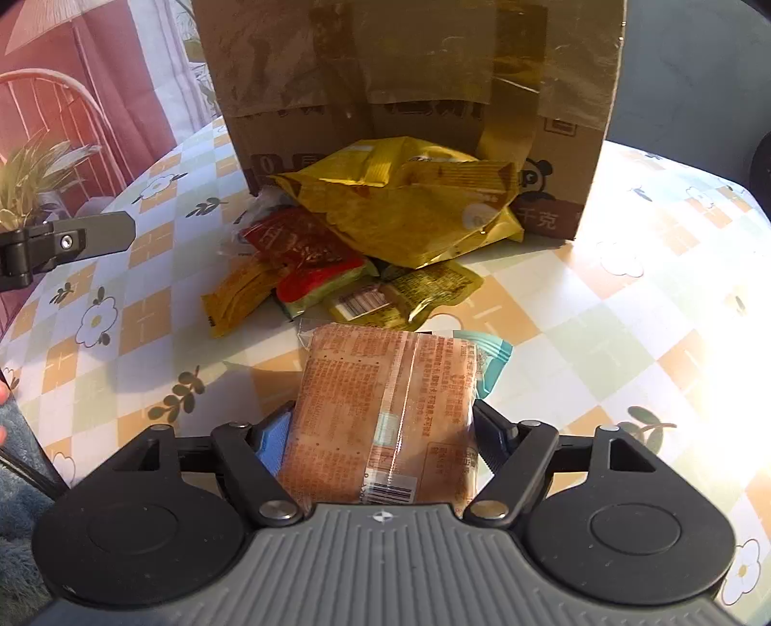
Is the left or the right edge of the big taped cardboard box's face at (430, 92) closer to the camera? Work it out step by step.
Normal (right, down, forward): [-0.31, 0.78, -0.54]
Result: right
